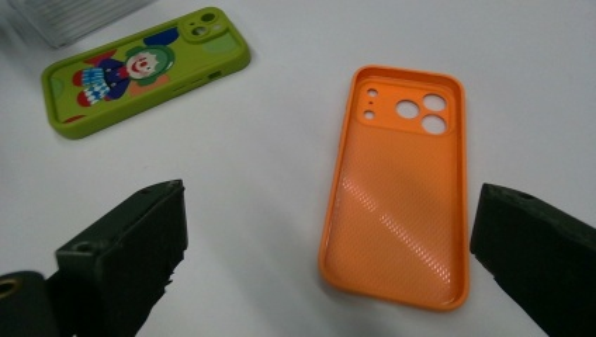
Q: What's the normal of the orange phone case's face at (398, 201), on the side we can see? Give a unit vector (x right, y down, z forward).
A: x=-0.07, y=-0.48, z=-0.87
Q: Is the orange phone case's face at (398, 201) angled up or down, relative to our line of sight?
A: Up
